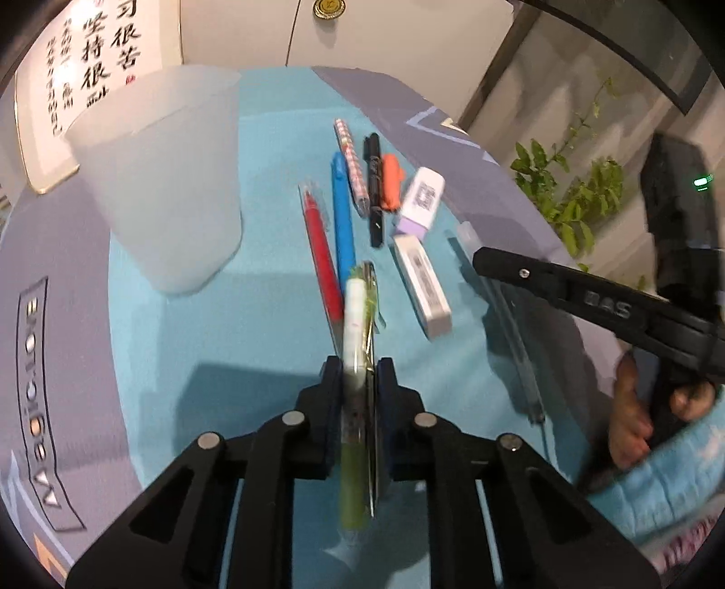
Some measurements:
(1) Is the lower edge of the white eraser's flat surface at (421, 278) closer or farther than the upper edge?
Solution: closer
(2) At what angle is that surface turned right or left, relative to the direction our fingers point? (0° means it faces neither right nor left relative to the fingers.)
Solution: right by 3 deg
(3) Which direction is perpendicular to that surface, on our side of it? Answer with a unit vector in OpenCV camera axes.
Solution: [0.05, -0.42, -0.90]
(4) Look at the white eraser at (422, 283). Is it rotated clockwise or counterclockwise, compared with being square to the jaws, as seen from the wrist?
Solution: counterclockwise
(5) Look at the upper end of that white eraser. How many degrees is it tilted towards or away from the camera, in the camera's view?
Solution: away by 21 deg
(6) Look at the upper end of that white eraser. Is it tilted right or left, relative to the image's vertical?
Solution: left
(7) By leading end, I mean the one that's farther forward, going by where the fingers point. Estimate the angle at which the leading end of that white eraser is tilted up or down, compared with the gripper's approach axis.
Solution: up by 52 deg
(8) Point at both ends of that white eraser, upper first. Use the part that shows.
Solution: (401, 233) and (442, 335)
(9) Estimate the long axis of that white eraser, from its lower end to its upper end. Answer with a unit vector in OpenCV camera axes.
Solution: [-0.27, -0.89, 0.38]
